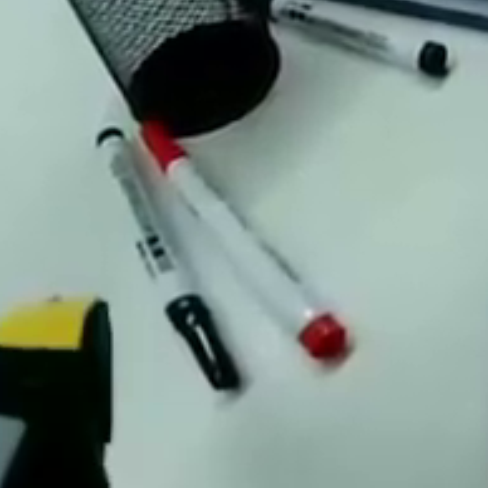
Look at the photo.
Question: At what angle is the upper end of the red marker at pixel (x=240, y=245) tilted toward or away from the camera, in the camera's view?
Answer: Away by 38°.

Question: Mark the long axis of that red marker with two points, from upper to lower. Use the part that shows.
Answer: (x=143, y=125) and (x=343, y=357)

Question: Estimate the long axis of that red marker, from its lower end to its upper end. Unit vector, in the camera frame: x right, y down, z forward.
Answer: [-0.53, -0.63, 0.57]

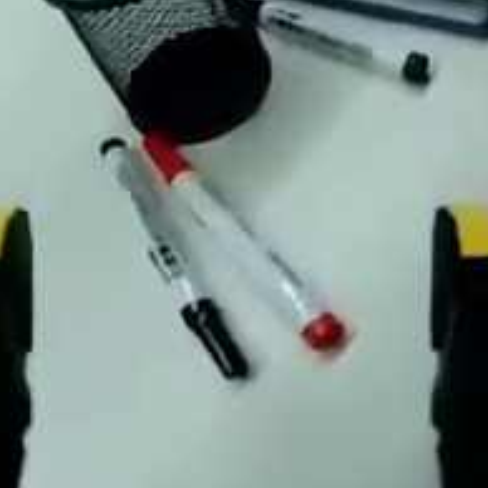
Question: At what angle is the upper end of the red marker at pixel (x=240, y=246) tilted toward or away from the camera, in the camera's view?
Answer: Away by 31°.

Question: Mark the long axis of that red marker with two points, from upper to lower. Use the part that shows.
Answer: (x=146, y=138) and (x=341, y=345)

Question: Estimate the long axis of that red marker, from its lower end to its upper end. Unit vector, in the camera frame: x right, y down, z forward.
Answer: [-0.59, -0.65, 0.48]

